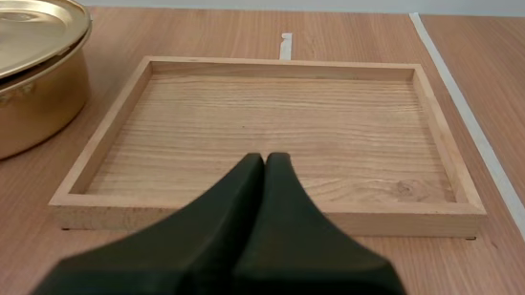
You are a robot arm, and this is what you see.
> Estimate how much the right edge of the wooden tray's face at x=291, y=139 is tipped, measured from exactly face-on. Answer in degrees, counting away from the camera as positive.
0
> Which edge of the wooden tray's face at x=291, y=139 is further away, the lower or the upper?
Upper
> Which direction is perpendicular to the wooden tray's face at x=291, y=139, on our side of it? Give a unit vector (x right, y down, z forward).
(-0.05, -0.67, -0.74)
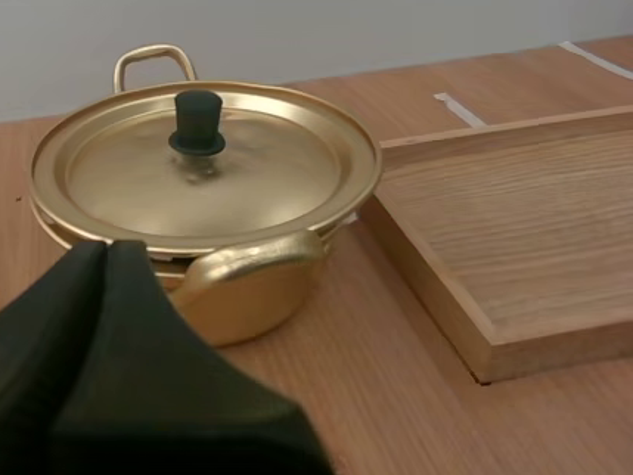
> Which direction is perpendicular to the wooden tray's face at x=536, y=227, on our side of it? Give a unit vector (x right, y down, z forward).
(0.07, -0.75, -0.65)
